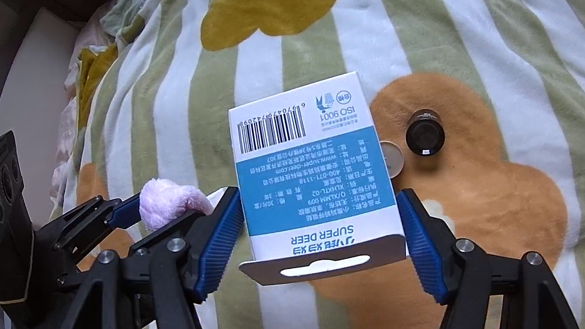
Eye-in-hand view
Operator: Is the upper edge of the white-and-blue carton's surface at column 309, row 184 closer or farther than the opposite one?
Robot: farther
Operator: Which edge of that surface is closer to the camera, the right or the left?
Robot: the right edge
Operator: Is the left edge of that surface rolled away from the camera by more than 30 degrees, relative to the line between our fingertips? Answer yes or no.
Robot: no
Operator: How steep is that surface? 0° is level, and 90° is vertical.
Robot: 8 degrees
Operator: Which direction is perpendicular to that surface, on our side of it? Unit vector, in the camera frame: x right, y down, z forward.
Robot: [-0.34, -0.28, -0.90]
